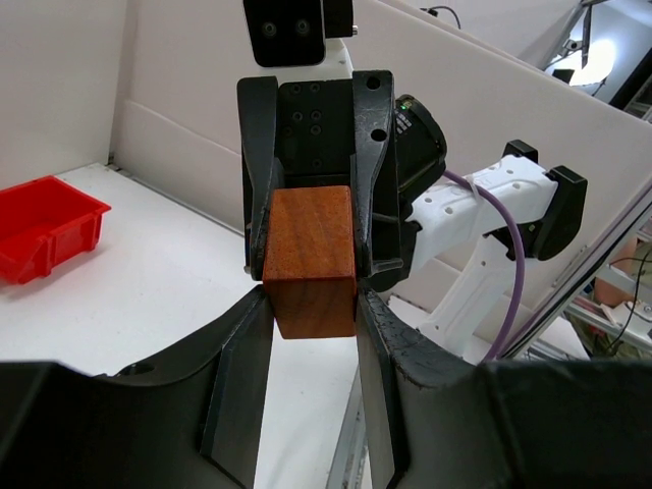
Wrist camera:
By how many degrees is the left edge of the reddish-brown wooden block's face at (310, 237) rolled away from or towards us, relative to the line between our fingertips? 3° away from us
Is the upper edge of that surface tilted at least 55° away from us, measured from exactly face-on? No
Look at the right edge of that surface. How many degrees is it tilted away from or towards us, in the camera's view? 7° towards us
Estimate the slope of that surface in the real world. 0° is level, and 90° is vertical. 34°
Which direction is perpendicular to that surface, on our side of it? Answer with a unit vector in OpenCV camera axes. [-0.06, -0.60, -0.79]
